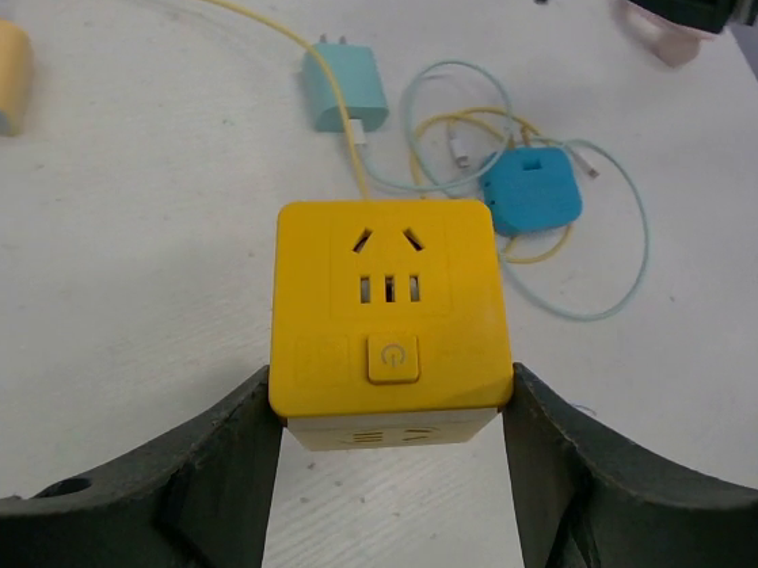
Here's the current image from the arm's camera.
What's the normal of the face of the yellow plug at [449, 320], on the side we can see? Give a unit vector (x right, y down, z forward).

[0.03, -0.40, -0.92]

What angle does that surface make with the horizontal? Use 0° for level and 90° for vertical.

21 deg

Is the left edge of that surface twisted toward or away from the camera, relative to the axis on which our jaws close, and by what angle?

5 deg toward the camera

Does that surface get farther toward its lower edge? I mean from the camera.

no

